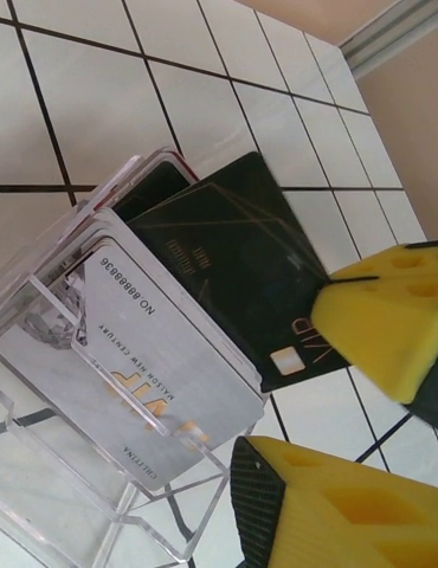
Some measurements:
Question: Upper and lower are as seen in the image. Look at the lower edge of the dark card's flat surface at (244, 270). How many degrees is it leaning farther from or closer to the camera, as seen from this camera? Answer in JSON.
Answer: {"direction": "farther", "degrees": 16}

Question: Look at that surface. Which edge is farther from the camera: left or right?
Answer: Right.

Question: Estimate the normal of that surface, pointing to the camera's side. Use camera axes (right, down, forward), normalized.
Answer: [0.18, 0.29, -0.94]

